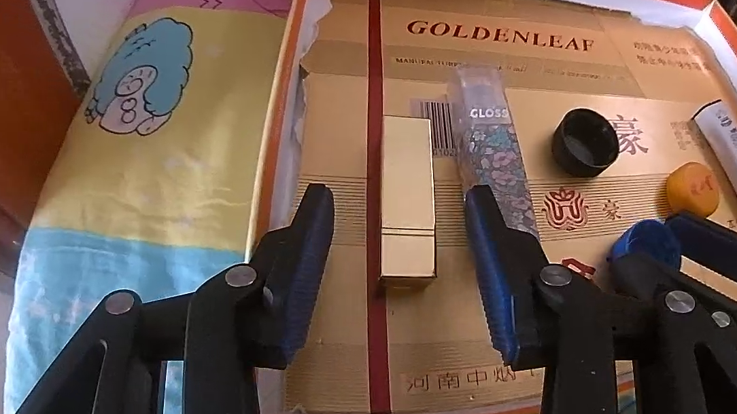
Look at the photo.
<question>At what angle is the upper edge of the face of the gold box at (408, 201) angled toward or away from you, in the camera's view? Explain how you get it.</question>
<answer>Normal (right, down, forward): x=0.11, y=-0.37, z=-0.92
Result: away from me by 23 degrees</answer>
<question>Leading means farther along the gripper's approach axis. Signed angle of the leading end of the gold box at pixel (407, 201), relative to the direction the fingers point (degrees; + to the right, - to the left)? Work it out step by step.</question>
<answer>Ends: upper (406, 116); lower (408, 285)
Axis, lower to upper (right, down, forward): x=0.04, y=-0.93, z=0.37
Fingers: x=0.06, y=-0.53, z=0.85
Result: 0</answer>
